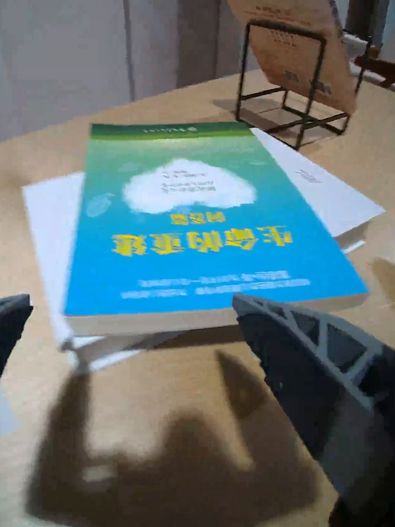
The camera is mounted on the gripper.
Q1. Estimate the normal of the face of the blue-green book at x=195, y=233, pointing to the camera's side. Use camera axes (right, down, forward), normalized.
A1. [0.10, -0.65, -0.75]

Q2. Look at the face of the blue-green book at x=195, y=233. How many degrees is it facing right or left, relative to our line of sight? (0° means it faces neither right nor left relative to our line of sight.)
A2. 7° right

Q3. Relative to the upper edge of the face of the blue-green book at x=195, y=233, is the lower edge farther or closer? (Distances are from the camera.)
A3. Closer

